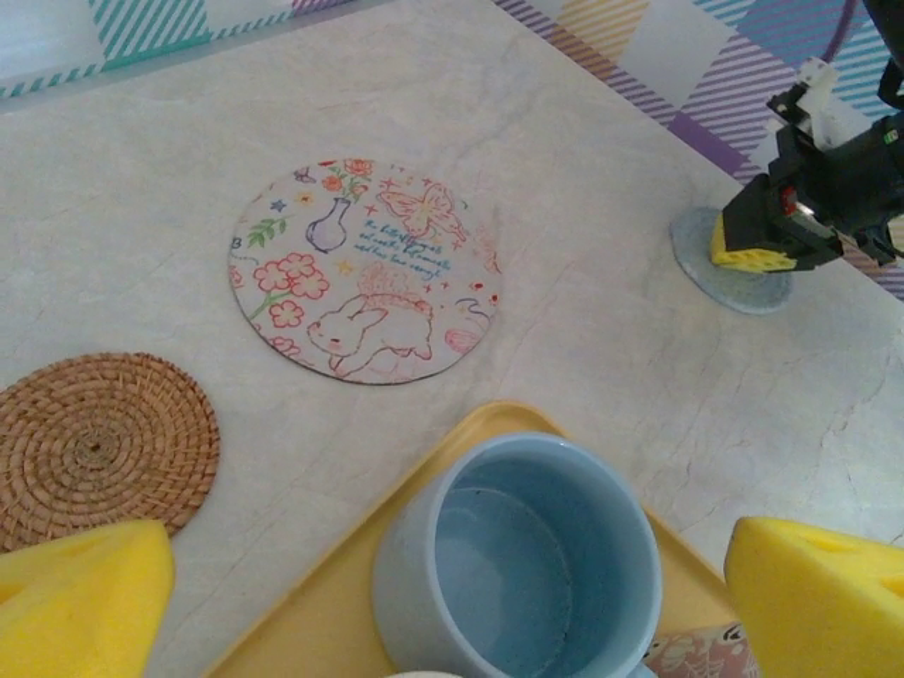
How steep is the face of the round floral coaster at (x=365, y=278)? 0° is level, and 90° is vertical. 0 deg
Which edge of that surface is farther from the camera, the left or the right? right
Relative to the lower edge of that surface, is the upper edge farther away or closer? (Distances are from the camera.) farther away
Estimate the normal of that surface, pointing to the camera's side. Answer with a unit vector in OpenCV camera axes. (0.25, -0.53, -0.81)
